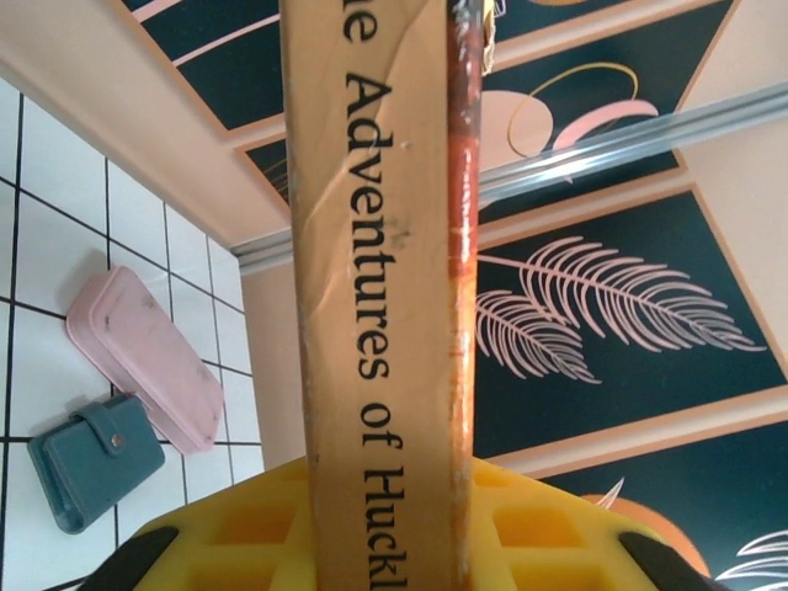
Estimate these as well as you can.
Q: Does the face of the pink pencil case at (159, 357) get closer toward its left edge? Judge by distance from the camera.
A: yes
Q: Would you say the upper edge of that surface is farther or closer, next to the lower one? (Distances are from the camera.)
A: farther
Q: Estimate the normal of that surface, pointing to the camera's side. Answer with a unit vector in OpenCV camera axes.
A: (0.96, -0.26, -0.11)
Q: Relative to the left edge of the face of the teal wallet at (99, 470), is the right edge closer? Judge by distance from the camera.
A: no
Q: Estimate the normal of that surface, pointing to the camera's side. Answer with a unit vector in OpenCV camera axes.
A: (0.94, -0.32, -0.12)
